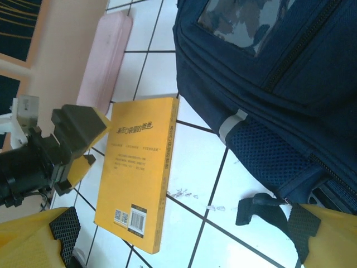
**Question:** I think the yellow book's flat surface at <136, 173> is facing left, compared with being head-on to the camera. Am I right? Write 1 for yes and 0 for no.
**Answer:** 1

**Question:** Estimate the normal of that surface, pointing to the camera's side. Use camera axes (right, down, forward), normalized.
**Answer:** x=-0.63, y=-0.17, z=-0.76

